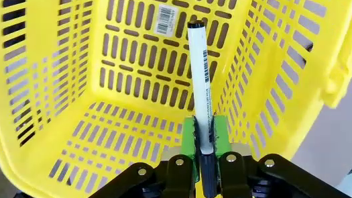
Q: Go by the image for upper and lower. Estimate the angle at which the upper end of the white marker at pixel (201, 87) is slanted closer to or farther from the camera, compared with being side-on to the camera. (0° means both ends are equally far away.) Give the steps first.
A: Ends: upper (195, 20); lower (206, 154)
Axis, lower to upper (right, down, forward): x=-0.11, y=-0.90, z=-0.43
Result: closer to the camera by 25 degrees
